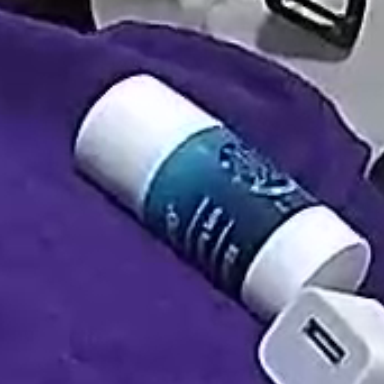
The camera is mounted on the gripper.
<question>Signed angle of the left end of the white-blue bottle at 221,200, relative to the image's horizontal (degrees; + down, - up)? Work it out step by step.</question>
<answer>Ends: left 92,106; right 346,302
Result: -38</answer>
